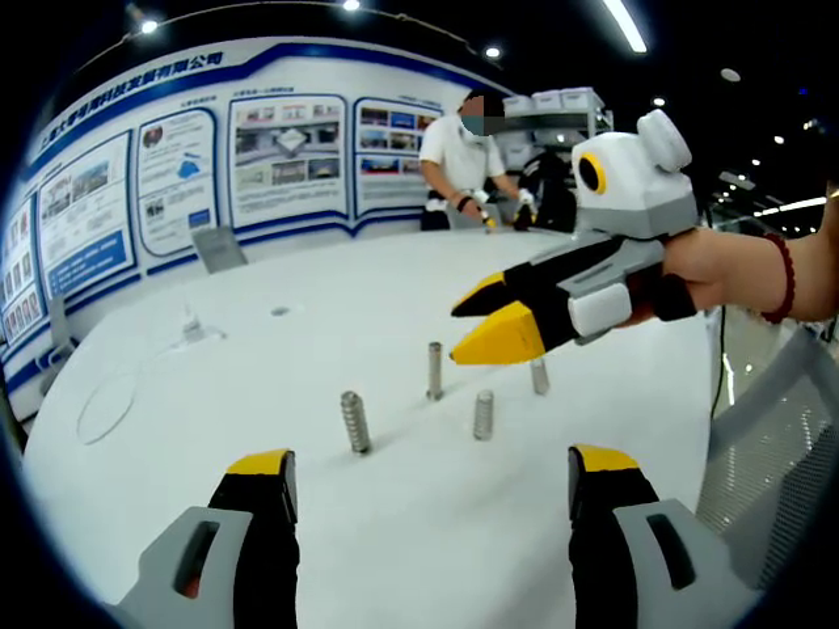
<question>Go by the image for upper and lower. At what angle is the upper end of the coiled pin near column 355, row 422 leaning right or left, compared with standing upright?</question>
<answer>1 degree right</answer>
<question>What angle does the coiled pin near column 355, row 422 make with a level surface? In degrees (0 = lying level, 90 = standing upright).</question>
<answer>89 degrees</answer>
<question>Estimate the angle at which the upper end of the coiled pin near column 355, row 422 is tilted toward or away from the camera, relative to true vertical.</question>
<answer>1 degree away</answer>
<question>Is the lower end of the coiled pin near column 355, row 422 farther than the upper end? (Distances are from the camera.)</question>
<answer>Yes</answer>
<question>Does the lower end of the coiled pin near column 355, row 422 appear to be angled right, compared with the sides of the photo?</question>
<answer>Yes</answer>
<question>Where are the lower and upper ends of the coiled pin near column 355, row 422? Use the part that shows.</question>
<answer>column 363, row 454 and column 348, row 390</answer>
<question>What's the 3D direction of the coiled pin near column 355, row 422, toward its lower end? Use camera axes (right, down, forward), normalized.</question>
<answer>(0.01, 0.92, 0.39)</answer>
